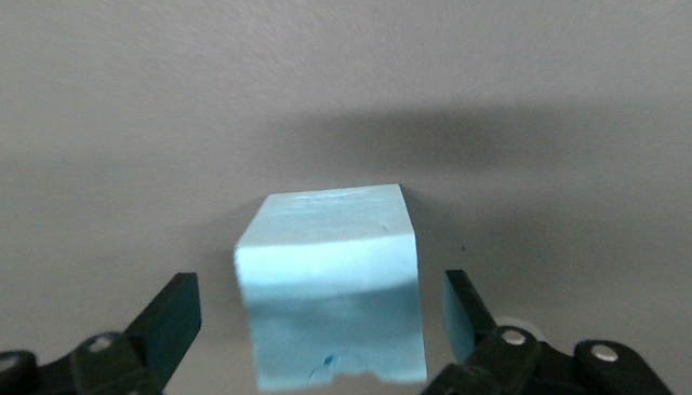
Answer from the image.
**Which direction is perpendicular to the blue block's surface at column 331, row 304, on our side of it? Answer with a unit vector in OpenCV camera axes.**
x=-0.03, y=0.27, z=-0.96

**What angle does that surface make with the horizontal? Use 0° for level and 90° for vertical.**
1 deg

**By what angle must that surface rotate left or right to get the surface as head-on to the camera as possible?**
turn it right by 4 deg

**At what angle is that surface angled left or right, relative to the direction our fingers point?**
left by 1 deg

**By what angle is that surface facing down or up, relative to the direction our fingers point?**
down by 3 deg

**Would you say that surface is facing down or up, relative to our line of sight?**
down

